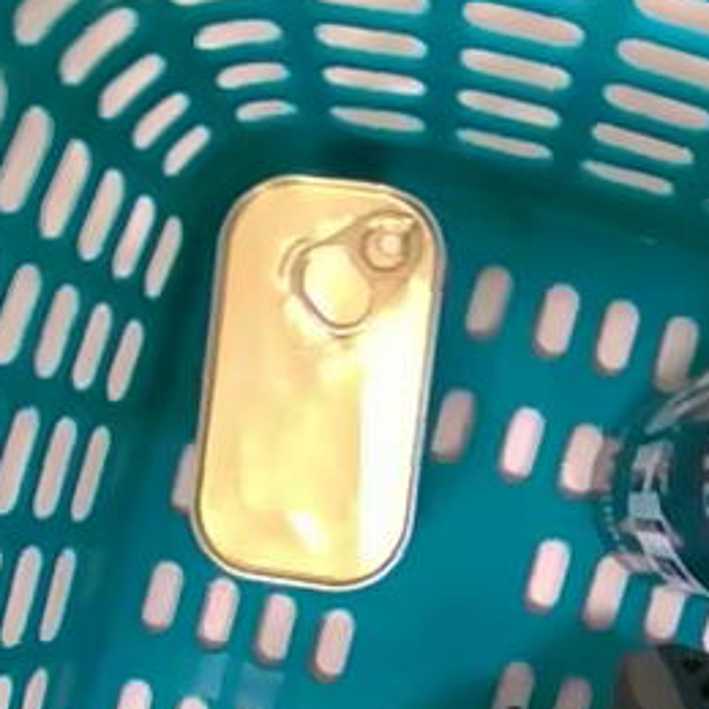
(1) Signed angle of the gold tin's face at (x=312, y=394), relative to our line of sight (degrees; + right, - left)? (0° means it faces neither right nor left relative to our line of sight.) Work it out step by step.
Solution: Normal (right, down, forward): [-0.06, -0.15, -0.99]
Result: -6
